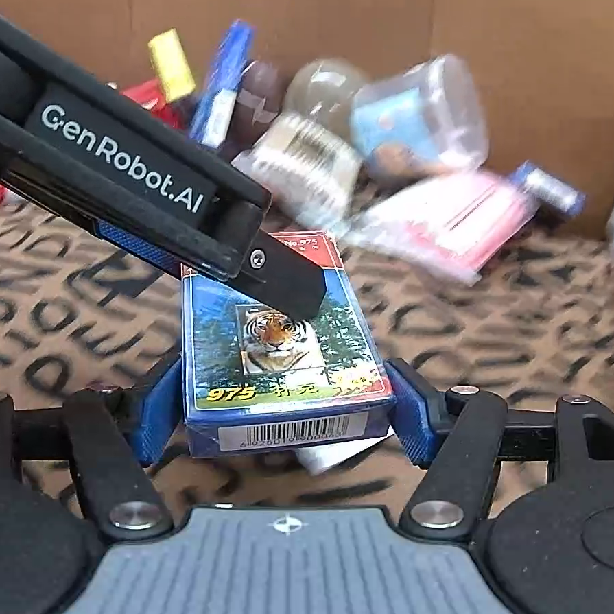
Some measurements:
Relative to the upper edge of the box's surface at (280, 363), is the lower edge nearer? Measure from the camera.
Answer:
yes
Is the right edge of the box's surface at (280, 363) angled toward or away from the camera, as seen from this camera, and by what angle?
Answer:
away by 2°
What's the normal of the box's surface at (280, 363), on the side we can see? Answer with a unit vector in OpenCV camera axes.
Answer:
x=0.05, y=-0.72, z=-0.69
